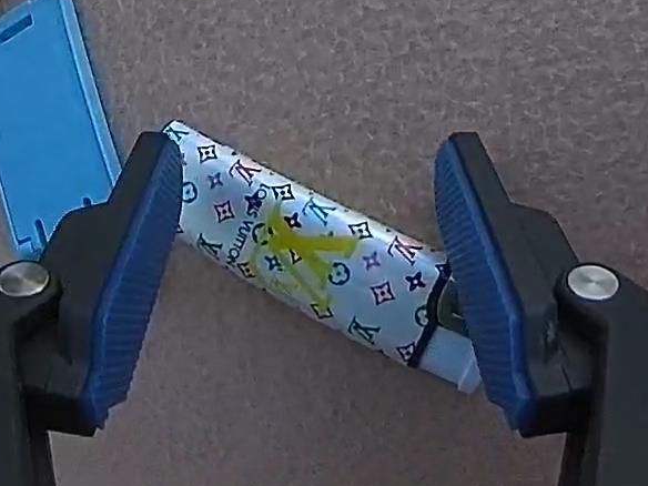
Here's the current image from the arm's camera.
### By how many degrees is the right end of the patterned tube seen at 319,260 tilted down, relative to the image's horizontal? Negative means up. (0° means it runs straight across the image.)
33

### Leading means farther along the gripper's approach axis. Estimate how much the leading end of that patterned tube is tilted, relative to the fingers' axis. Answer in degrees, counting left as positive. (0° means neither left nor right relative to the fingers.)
57

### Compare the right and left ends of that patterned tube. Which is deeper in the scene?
Left.

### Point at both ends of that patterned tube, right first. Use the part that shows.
494,363 and 152,145

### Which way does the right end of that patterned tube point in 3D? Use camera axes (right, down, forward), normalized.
x=0.82, y=0.53, z=-0.22

